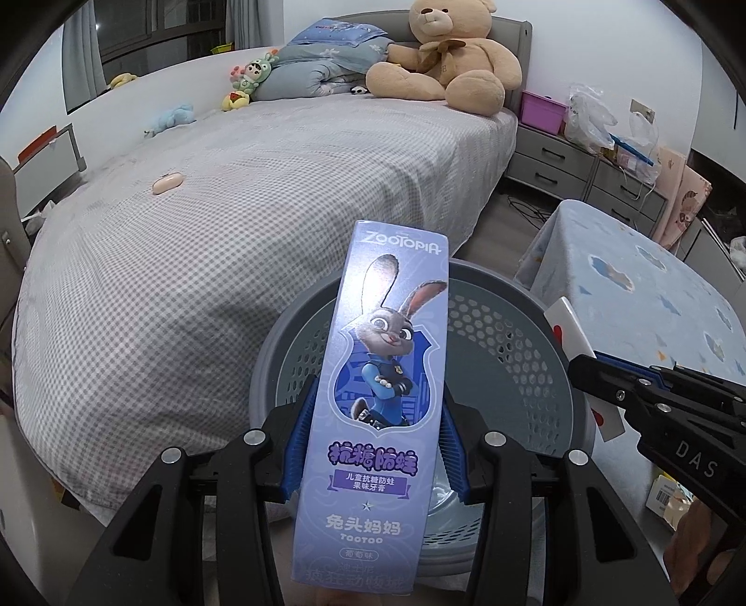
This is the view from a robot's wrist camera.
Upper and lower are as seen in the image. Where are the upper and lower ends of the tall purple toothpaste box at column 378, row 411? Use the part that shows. column 401, row 225 and column 350, row 592
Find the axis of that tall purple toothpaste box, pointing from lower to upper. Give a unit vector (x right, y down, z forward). x=0.14, y=-0.88, z=0.46
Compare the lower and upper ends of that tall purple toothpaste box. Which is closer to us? Lower
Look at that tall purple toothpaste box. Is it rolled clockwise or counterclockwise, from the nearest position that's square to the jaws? CW
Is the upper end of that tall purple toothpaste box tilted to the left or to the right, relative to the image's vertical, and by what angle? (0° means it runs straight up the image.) Right by 8 degrees
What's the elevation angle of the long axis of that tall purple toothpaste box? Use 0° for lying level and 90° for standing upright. 16 degrees
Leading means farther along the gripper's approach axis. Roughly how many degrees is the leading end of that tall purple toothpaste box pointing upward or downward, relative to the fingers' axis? Up by 50 degrees
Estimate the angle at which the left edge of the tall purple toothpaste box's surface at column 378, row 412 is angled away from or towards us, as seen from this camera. Towards by 5 degrees
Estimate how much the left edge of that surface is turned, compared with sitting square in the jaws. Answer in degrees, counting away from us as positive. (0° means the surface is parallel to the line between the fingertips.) -4
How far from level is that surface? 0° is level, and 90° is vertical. 17 degrees
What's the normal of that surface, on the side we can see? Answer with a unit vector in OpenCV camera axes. x=0.07, y=-0.45, z=-0.89
